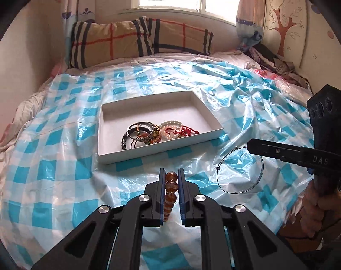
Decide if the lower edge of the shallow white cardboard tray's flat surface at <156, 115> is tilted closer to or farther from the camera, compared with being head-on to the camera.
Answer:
Closer.
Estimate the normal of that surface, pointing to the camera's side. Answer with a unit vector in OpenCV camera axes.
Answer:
[0.08, -0.67, -0.74]
